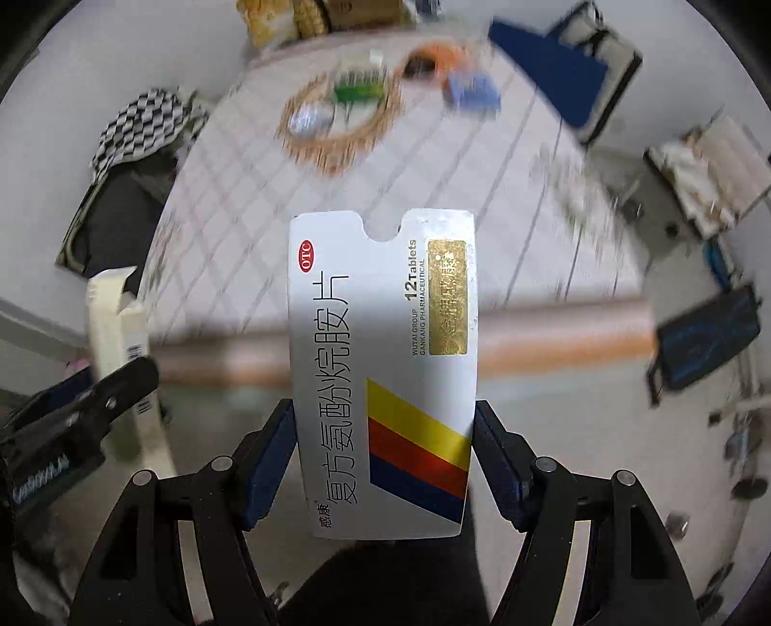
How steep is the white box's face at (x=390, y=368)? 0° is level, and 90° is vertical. 17°
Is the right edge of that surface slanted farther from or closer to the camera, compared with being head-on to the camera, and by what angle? Farther by 1°
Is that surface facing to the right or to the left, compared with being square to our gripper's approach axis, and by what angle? Left by 1°
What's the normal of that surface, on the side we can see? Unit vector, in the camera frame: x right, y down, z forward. (0.00, -0.06, -1.00)
